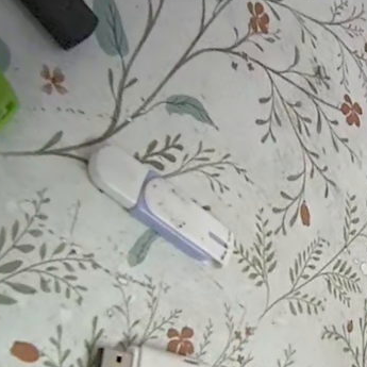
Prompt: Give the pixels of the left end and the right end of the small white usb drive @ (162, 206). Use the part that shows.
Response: (92, 153) and (228, 256)

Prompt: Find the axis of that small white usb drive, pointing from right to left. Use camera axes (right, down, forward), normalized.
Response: [-0.72, -0.57, -0.39]

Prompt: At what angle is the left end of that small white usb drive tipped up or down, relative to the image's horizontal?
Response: 37° up

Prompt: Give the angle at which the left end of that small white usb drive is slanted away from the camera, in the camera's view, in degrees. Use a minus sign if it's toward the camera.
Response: -23

